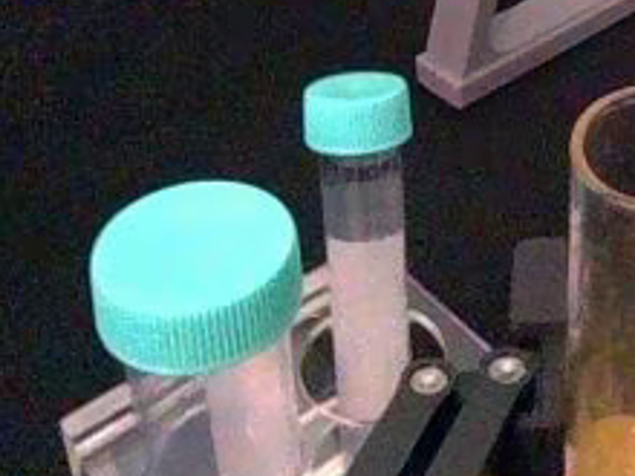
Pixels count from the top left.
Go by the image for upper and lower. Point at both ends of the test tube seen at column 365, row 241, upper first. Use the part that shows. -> column 354, row 72 and column 378, row 421
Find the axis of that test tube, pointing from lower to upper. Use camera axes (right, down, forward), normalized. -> x=-0.09, y=-0.90, z=-0.42
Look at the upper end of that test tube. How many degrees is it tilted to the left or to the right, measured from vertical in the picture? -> 4 degrees to the left.
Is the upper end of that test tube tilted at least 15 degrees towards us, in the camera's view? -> Yes.
